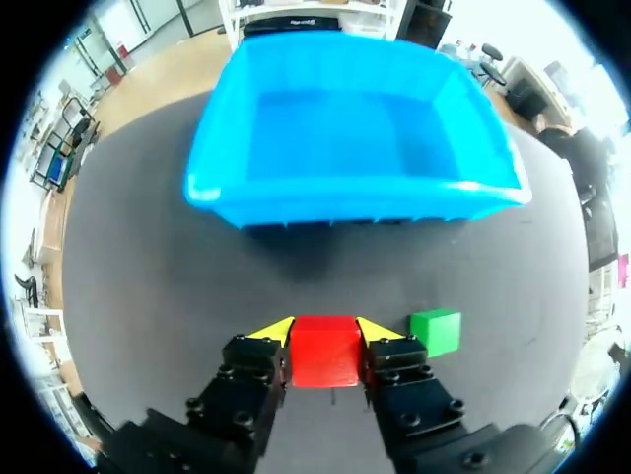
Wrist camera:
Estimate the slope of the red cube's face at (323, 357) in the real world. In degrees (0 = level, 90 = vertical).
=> 2 degrees
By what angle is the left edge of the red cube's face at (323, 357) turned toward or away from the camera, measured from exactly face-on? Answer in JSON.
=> {"direction": "none", "degrees": 0}
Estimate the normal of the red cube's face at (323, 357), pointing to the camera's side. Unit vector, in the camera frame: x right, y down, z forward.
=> x=-0.04, y=-0.20, z=-0.98
